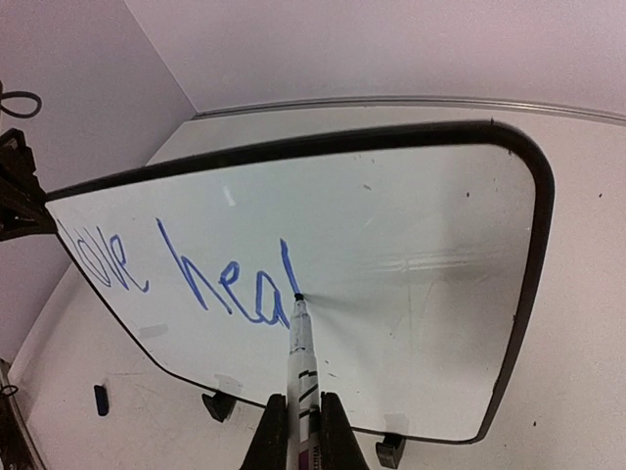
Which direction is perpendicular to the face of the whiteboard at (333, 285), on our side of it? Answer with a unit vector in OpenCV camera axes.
(-0.35, 0.60, -0.72)
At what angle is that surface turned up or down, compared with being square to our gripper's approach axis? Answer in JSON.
{"direction": "down", "degrees": 14}
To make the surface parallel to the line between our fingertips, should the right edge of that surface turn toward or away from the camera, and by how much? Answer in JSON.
{"turn": "away", "degrees": 22}
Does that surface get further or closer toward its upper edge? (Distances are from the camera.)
closer
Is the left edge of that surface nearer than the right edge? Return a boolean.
false
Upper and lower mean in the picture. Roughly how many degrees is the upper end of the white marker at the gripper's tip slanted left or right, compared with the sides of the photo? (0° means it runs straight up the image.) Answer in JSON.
{"direction": "left", "degrees": 1}
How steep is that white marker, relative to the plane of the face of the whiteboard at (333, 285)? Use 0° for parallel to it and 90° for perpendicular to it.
61°
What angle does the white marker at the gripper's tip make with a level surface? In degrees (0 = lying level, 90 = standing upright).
26°
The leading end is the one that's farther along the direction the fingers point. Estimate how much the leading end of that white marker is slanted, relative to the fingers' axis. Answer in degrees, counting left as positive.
1
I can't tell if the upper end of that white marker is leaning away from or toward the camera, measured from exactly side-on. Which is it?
away
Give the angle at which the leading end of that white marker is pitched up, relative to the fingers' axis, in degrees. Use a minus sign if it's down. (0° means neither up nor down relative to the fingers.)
-5
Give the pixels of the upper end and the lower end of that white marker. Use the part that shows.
(300, 294) and (304, 469)
